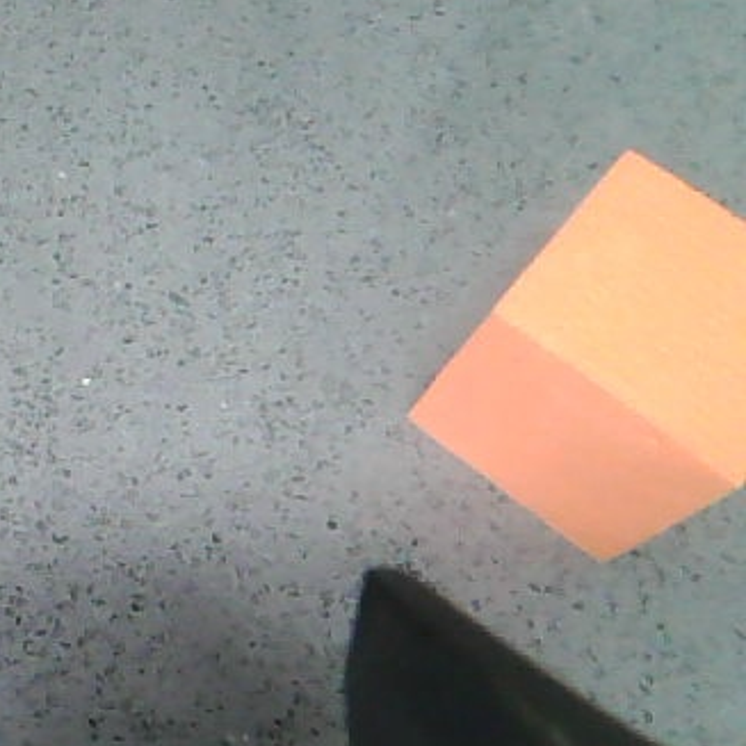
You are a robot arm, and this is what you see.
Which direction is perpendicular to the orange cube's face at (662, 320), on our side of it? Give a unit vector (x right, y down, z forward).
x=0.27, y=-0.41, z=-0.87

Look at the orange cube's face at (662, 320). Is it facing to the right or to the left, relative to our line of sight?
Right.

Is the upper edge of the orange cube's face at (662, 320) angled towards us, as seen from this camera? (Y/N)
N

